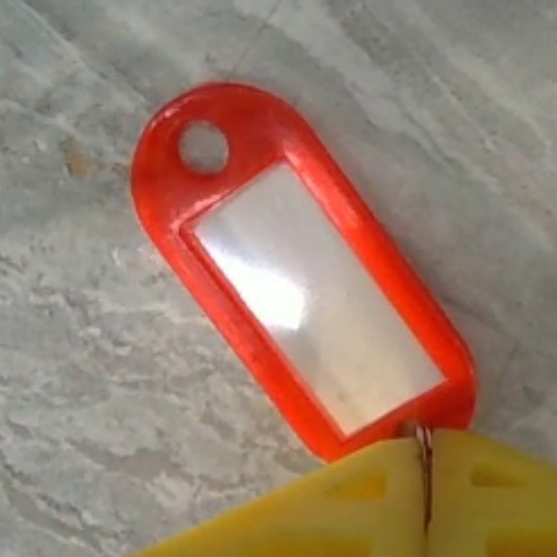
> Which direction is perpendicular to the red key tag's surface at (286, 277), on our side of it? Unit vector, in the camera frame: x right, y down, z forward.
x=-0.25, y=0.34, z=-0.91
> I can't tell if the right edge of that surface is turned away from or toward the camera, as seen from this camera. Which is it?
Toward the camera
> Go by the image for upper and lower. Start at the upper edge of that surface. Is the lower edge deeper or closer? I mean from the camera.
Deeper
